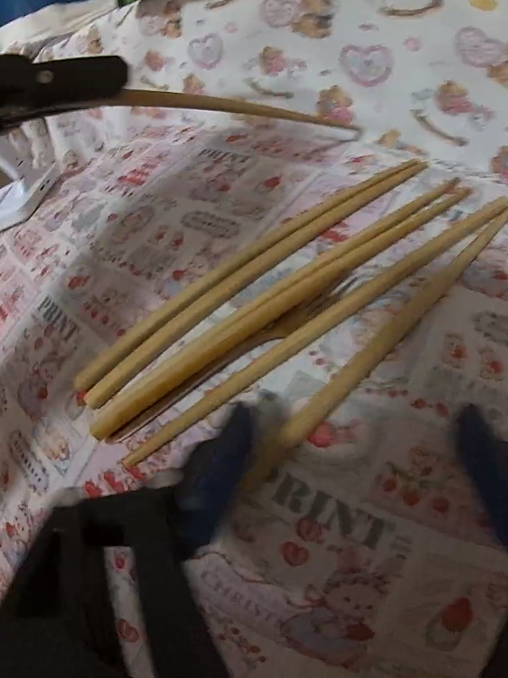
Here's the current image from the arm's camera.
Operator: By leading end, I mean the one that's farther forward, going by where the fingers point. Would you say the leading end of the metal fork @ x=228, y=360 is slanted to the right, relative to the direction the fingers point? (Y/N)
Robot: Y
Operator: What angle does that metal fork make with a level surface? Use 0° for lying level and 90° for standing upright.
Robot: 0°
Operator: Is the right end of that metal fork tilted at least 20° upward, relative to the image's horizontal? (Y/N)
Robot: Y
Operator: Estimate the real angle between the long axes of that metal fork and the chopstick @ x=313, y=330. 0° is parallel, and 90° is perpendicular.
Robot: 1°
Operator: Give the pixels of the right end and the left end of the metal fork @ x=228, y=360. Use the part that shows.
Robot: x=354, y=280 and x=107, y=443
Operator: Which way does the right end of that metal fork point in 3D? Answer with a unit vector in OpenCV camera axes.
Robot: (0.84, -0.54, 0.10)
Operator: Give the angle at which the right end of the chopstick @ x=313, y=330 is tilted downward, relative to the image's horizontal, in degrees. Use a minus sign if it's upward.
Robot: -35
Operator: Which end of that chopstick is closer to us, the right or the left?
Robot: the left end
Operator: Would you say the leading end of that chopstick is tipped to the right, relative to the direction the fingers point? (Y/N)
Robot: Y
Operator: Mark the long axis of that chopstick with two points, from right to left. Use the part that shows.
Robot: x=507, y=199 and x=123, y=464
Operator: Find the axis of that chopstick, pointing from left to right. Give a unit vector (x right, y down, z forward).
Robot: (0.83, -0.55, 0.10)
